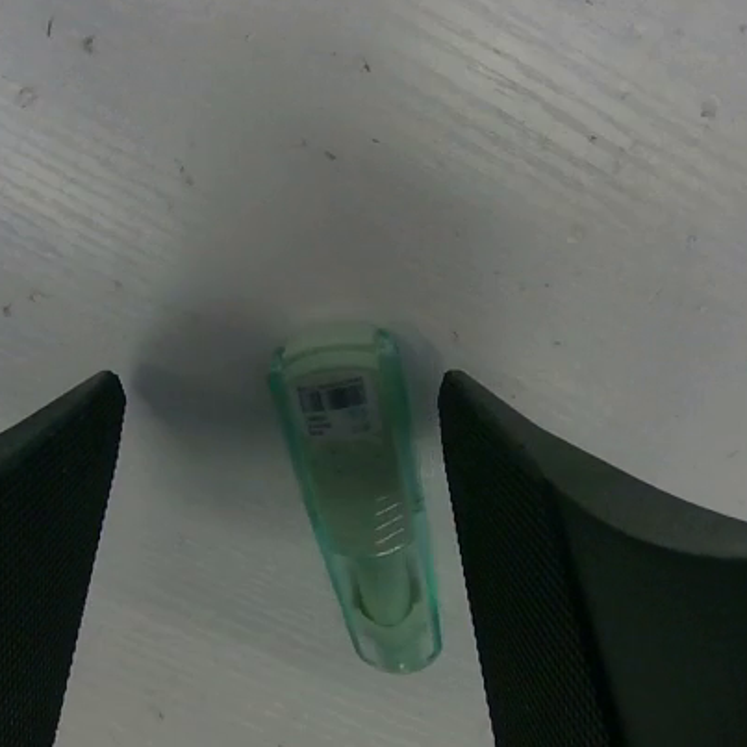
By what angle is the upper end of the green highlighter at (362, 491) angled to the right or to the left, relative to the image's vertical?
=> 11° left.
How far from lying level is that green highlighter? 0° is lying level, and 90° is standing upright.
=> 6°.
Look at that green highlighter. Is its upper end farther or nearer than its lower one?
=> Nearer.
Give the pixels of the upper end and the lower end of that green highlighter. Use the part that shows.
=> (329, 326) and (398, 674)
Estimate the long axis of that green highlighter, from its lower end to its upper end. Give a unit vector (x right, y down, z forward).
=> (-0.15, -0.87, -0.47)
